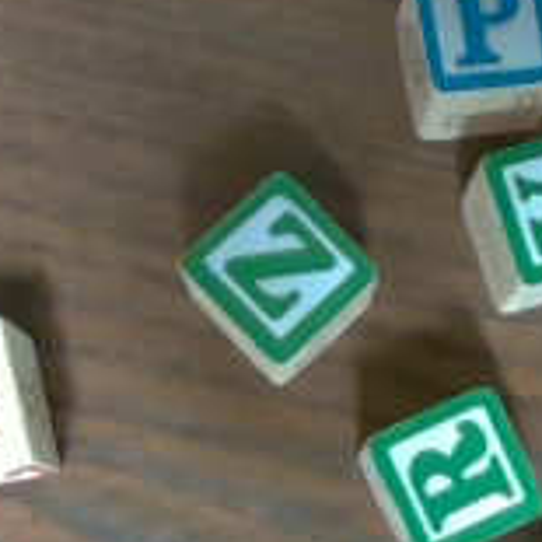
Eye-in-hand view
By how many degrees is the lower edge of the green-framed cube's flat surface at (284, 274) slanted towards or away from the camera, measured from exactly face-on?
towards by 13°
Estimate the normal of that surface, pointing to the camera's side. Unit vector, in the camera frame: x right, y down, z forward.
x=-0.01, y=-0.23, z=-0.97
